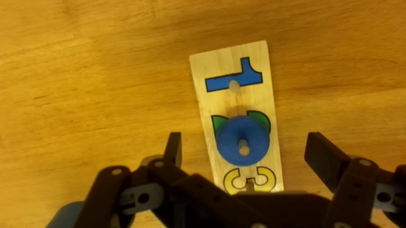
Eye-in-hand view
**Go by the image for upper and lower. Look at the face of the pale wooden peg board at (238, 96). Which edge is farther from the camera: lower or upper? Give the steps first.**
Normal (right, down, forward): x=-0.10, y=0.26, z=-0.96
Result: The lower edge.

